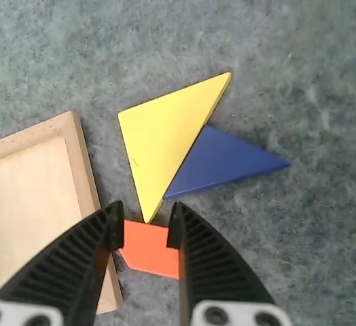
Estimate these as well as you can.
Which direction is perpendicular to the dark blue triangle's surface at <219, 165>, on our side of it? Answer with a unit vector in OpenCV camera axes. (-0.23, -0.14, -0.96)
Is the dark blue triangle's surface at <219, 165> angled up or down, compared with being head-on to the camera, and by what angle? up by 7°
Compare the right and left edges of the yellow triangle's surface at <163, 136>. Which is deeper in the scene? the left edge
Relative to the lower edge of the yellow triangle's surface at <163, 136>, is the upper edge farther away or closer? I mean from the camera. farther away
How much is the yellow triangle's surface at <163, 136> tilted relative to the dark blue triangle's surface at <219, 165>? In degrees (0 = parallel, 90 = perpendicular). 3°
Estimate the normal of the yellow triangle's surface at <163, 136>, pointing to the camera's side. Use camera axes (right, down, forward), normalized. (-0.19, -0.10, -0.98)
